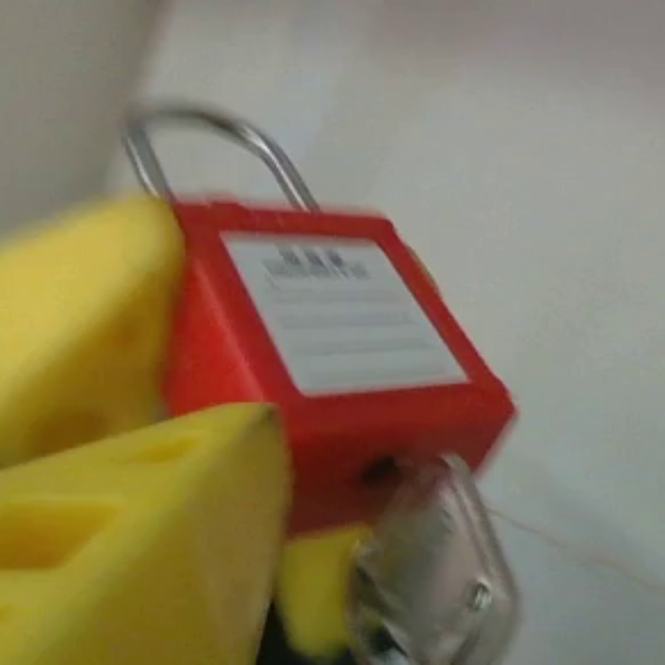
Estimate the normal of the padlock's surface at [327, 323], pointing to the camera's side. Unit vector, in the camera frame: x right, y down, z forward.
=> (0.33, -0.71, -0.63)
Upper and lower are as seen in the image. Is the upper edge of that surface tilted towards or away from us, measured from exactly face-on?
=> away
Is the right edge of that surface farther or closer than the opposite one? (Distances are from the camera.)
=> farther
